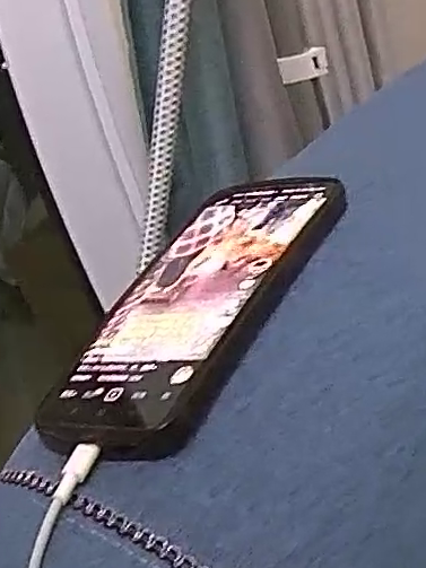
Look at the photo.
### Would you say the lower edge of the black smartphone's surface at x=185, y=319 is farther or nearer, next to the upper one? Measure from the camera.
nearer

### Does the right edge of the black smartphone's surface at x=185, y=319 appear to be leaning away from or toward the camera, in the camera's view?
toward the camera

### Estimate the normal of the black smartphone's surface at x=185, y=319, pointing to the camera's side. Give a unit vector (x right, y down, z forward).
(-0.34, -0.81, -0.47)

